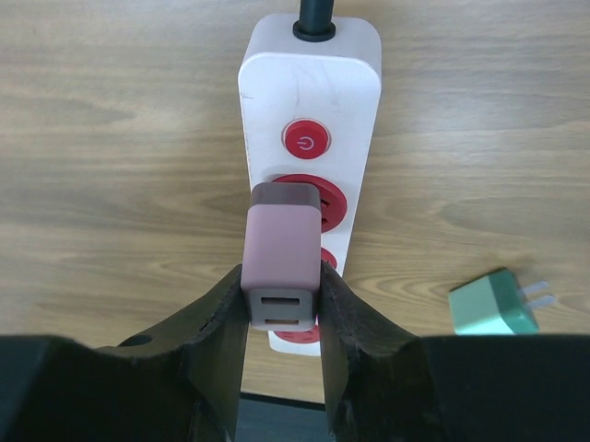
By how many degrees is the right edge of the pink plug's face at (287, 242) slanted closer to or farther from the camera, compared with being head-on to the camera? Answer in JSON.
{"direction": "closer", "degrees": 4}

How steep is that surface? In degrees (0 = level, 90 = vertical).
67 degrees

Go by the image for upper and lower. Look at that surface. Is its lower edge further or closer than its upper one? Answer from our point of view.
Closer

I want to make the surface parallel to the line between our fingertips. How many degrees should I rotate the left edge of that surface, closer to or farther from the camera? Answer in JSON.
{"turn": "closer", "degrees": 1}

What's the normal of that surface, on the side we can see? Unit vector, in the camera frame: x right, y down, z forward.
(-0.04, -0.51, -0.86)

